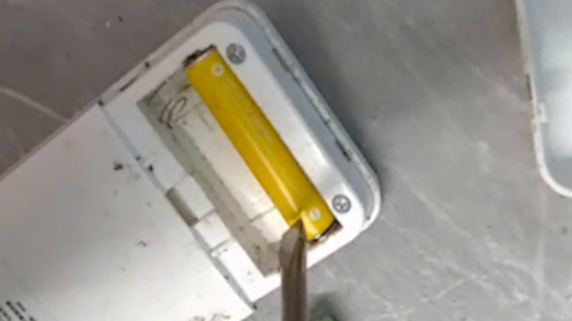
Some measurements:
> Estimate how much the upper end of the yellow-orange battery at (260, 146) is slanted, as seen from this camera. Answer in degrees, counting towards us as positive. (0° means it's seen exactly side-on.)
6
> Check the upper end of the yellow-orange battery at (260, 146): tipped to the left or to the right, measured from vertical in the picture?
To the left.
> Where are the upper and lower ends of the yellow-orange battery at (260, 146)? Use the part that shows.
(198, 53) and (322, 237)
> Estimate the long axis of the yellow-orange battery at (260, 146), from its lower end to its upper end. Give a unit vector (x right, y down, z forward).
[-0.58, -0.81, -0.12]
